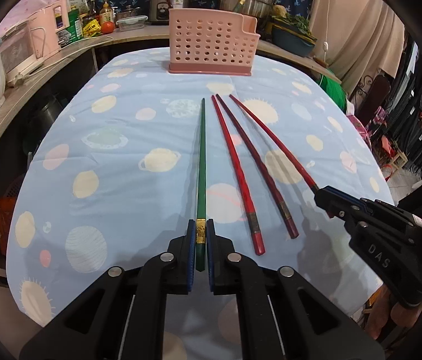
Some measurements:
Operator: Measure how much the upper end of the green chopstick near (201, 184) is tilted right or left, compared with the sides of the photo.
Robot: Right by 1 deg.
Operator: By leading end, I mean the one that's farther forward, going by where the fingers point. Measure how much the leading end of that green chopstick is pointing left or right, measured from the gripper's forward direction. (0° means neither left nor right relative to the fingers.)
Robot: Right by 1 deg.
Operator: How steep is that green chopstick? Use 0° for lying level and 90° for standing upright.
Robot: 9 deg.
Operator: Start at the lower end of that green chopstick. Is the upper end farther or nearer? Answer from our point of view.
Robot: Farther.
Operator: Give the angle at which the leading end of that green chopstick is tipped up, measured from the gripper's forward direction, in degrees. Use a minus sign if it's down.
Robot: 34
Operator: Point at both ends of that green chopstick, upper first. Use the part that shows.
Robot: (203, 98) and (200, 271)
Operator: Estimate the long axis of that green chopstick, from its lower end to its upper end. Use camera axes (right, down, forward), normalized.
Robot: x=-0.02, y=-0.76, z=0.65
